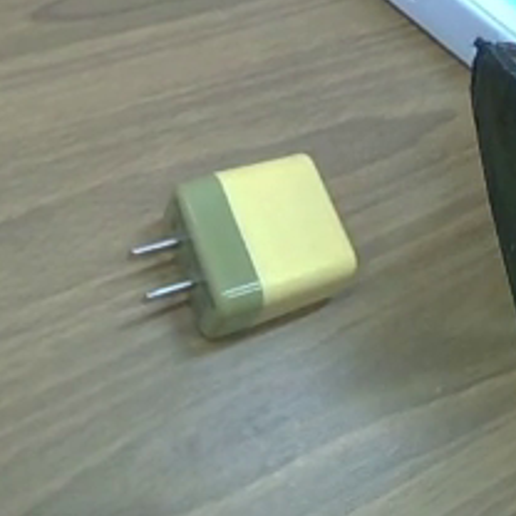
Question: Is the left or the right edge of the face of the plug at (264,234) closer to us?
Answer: left

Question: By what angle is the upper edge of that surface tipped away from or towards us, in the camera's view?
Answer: 22 deg away

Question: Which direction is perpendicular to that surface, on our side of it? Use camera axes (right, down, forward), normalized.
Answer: x=0.25, y=-0.35, z=-0.90

